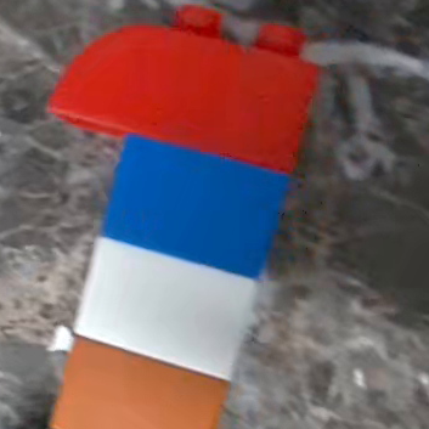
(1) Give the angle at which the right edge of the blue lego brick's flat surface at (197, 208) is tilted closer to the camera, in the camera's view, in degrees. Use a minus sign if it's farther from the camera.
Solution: -1
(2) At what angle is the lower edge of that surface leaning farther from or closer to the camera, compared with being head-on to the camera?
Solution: 1 degree farther
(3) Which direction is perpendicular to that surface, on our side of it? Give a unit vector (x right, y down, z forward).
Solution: (0.04, 0.03, -1.00)
